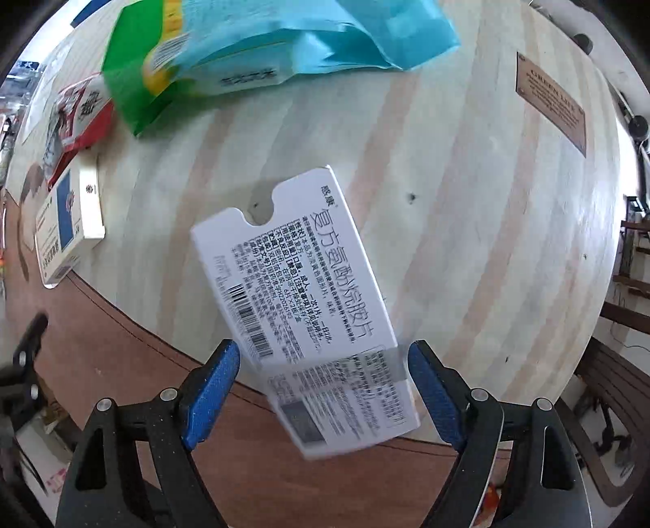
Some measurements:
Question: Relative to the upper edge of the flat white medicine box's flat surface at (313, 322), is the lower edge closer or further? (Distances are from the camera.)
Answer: further

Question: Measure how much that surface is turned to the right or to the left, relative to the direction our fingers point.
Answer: left by 4°

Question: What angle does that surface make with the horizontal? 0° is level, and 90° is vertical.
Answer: 2°

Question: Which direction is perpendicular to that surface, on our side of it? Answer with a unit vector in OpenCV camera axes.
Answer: [-0.06, 0.16, -0.98]

